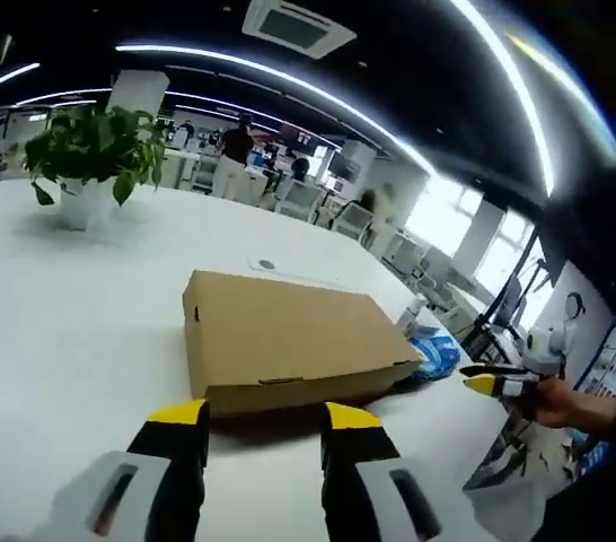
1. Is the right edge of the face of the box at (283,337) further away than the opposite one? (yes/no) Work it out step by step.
Normal (right, down, forward): x=0.41, y=-0.83, z=-0.39
Result: yes
